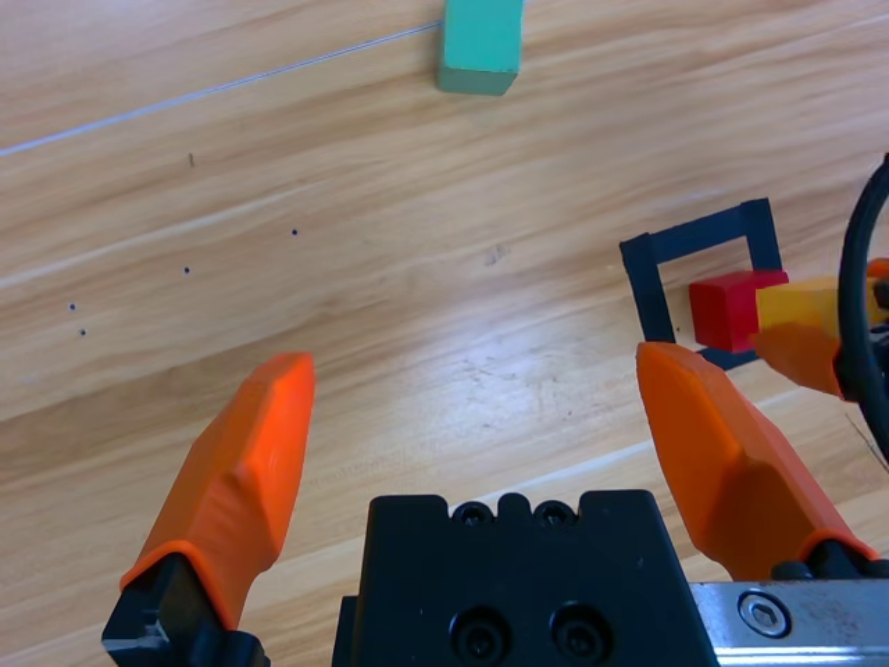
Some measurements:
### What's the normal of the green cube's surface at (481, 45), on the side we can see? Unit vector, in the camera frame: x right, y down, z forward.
x=0.09, y=0.14, z=-0.99

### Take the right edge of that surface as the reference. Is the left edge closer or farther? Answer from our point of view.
closer

